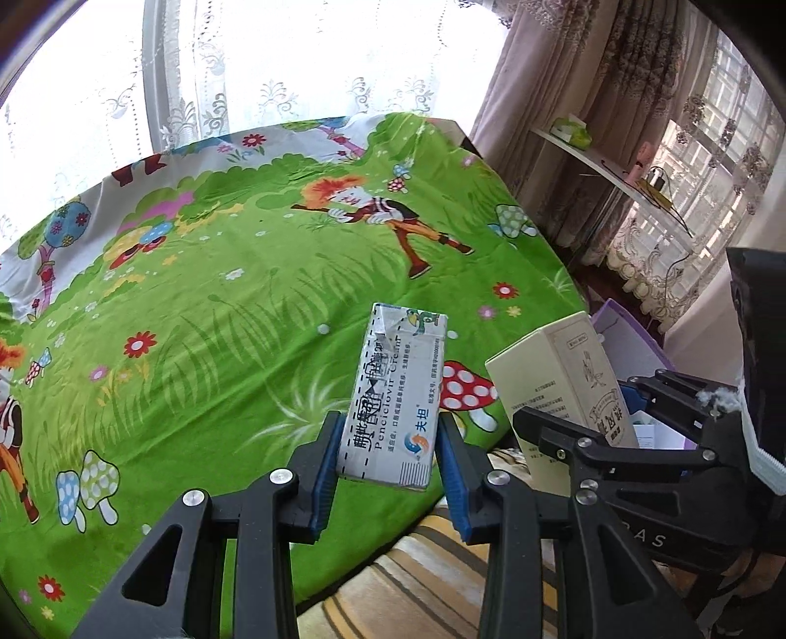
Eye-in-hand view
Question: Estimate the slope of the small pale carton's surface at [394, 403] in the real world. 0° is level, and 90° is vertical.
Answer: 10°

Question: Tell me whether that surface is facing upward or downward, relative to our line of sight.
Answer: up

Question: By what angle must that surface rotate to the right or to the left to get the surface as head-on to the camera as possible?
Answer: turn it left by 3°

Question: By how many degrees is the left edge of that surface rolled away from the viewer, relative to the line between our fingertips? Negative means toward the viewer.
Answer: 0

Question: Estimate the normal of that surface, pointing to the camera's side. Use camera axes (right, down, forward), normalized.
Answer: [0.04, -0.53, -0.85]

